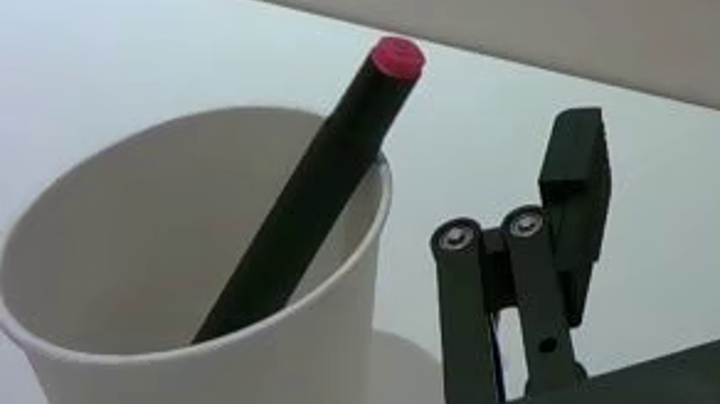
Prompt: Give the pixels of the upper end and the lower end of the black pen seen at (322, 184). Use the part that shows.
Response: (406, 39) and (223, 352)

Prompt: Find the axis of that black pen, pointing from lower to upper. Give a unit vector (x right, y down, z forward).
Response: (0.41, -0.78, -0.47)

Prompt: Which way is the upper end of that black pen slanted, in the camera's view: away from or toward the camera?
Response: toward

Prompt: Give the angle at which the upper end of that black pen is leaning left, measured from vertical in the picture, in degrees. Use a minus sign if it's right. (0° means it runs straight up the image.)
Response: -30

